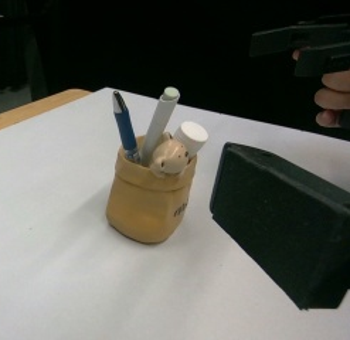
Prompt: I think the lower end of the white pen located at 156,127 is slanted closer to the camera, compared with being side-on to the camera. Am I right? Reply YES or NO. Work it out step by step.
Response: Ends: lower 140,164; upper 174,87
Axis, upper to lower (right, down, forward): x=-0.34, y=0.62, z=0.71
Result: NO

